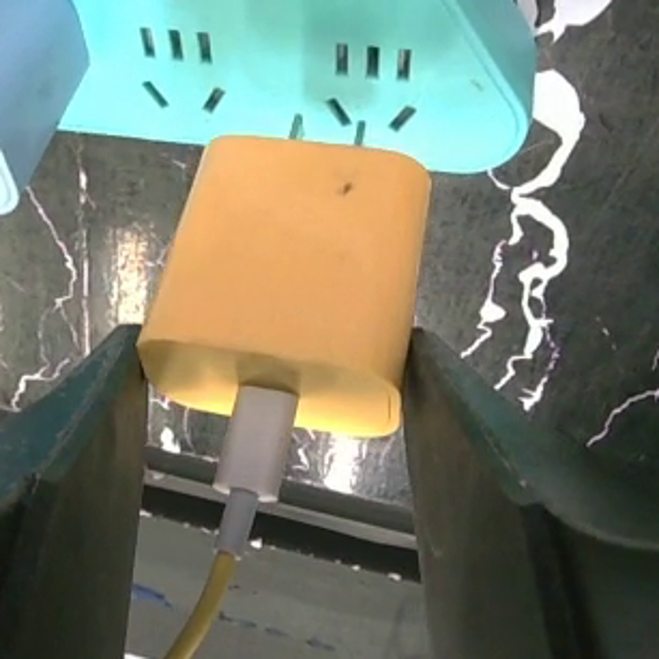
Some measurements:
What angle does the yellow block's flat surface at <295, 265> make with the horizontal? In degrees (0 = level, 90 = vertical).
66 deg

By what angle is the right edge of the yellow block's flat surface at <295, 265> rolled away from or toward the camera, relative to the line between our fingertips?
4 deg toward

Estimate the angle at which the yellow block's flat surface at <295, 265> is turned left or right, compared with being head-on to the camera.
5 deg left

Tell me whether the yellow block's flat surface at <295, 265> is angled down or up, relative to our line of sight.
up

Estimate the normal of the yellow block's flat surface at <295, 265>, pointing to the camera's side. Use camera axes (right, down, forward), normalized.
[-0.04, -0.39, -0.92]

